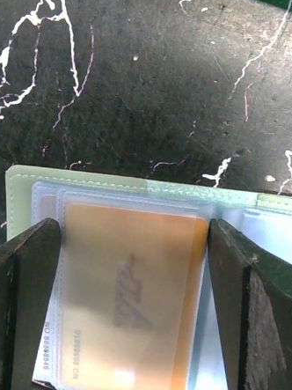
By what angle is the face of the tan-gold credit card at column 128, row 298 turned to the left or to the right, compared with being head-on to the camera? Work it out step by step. Normal (right, down, forward): [-0.13, 0.24, -0.96]
Result: to the left by 11°
